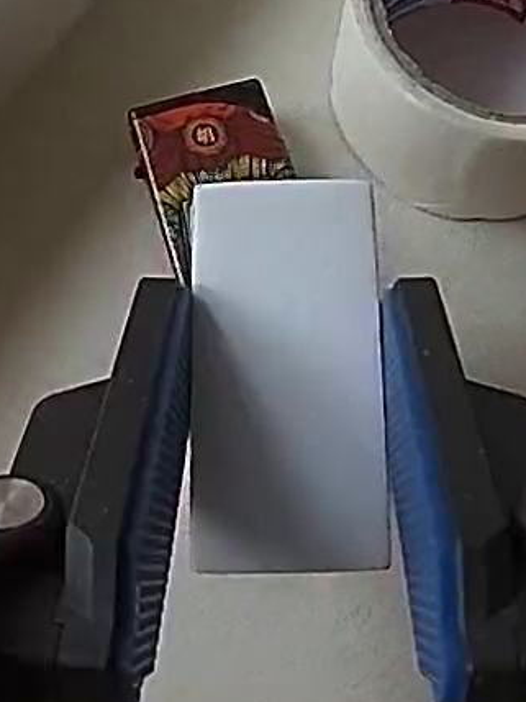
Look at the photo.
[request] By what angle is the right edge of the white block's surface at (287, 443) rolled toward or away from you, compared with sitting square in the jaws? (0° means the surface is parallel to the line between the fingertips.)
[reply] away from me by 1 degree
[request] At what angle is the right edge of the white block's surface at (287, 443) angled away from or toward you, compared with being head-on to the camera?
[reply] away from me by 2 degrees
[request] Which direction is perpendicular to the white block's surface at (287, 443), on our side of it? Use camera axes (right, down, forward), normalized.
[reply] [0.01, -0.12, -0.99]
